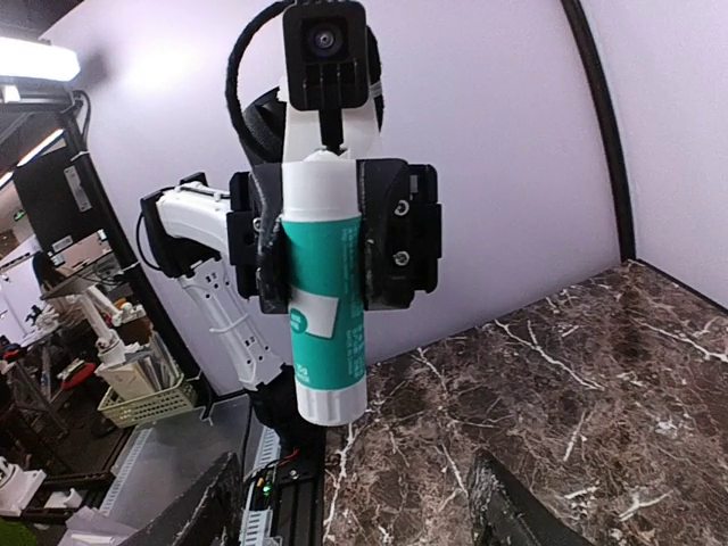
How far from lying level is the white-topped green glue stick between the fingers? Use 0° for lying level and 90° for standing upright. 68°
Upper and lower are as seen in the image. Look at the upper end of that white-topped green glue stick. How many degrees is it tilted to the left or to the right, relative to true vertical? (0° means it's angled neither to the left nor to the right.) 21° to the right
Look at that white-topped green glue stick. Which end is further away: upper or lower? the lower end
